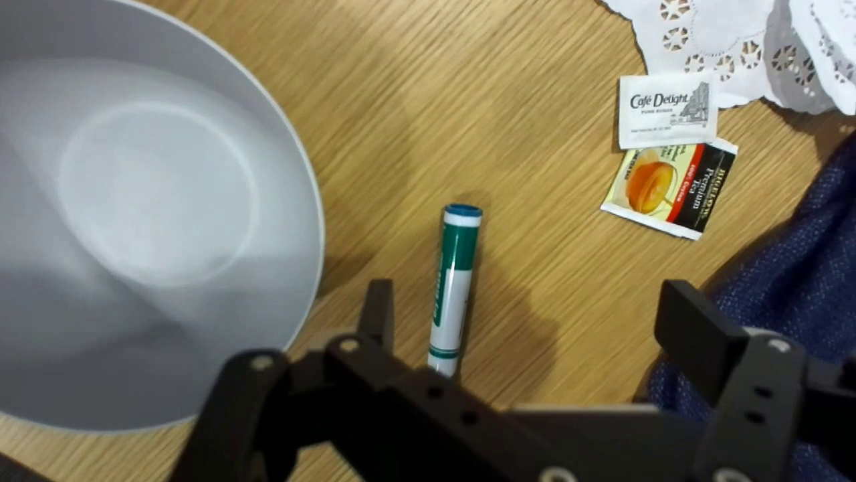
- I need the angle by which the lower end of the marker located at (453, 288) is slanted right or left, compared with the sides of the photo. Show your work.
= Ends: lower (440, 375); upper (465, 204)
Result: Left by 8 deg
